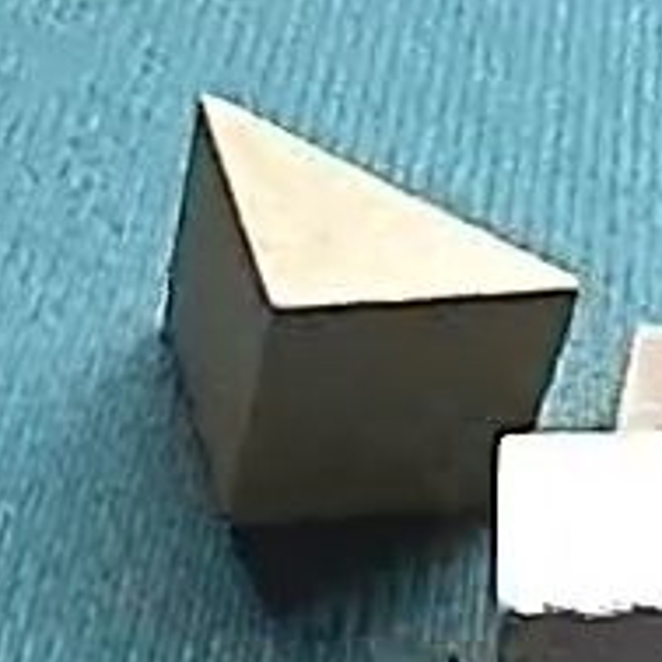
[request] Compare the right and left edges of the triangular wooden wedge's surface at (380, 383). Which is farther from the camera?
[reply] the right edge
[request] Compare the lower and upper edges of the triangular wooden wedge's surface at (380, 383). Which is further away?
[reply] the lower edge
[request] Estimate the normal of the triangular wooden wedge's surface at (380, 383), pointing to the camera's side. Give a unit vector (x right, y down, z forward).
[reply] [0.21, 0.73, -0.65]
